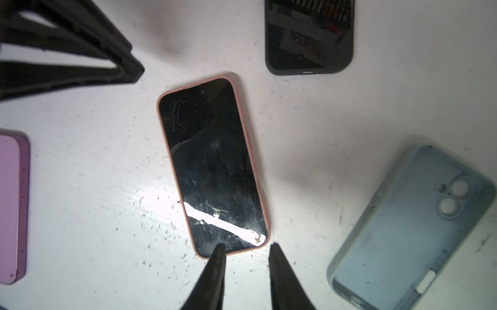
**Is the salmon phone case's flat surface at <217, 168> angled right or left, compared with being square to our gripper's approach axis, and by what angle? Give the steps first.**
Normal (right, down, forward): x=-0.06, y=0.09, z=-0.99
Fingers: x=-0.01, y=-0.46, z=0.89
Result: 5 deg left

